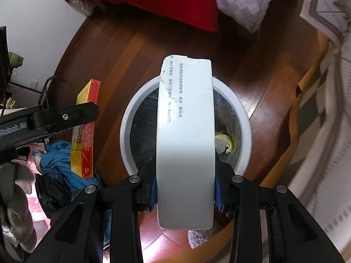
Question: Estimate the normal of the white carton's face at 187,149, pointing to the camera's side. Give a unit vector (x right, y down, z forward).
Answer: (-0.05, -0.11, -0.99)

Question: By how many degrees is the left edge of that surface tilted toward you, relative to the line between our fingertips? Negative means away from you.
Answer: 0

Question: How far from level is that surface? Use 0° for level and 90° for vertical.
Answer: 21 degrees

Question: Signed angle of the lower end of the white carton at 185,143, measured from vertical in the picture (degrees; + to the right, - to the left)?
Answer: 0

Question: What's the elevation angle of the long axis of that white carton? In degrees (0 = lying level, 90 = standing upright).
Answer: 3 degrees

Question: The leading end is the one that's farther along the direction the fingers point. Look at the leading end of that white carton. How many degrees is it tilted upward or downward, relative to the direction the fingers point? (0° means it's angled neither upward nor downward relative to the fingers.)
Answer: 62 degrees up

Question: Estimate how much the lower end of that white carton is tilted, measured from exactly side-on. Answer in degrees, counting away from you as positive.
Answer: -2

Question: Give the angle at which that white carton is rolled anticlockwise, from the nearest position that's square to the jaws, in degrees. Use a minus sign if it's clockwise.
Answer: 0

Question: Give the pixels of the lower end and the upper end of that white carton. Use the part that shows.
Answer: 185,229 and 185,55

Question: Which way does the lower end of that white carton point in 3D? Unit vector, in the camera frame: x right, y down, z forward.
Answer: (-0.01, 0.99, -0.11)

